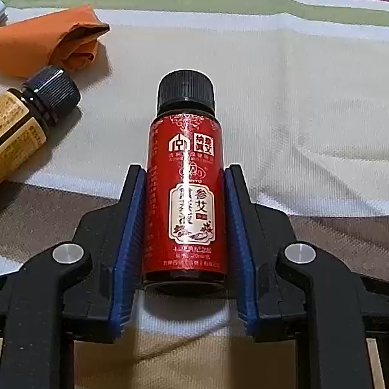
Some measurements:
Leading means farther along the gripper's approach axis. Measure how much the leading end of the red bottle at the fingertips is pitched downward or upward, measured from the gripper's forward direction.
34 degrees up
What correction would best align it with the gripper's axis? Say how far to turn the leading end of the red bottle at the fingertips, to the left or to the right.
Turn it 2 degrees right
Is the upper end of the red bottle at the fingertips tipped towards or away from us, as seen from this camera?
Away
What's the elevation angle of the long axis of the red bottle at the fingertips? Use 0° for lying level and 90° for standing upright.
1 degree
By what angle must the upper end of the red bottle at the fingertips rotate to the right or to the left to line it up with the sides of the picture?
Turn it 1 degree right
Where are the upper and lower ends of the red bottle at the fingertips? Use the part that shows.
(182,70) and (187,295)
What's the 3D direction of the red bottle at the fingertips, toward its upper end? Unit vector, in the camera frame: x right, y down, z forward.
[-0.03, -0.91, 0.41]
